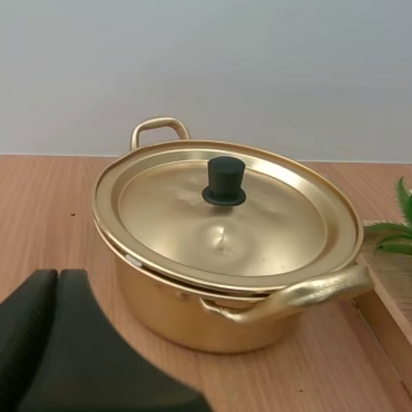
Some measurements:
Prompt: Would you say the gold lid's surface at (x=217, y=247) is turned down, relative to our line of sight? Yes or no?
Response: no

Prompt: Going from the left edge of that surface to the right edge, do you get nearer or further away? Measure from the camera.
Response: further away

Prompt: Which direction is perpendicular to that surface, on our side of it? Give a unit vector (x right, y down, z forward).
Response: x=0.13, y=-0.82, z=-0.56

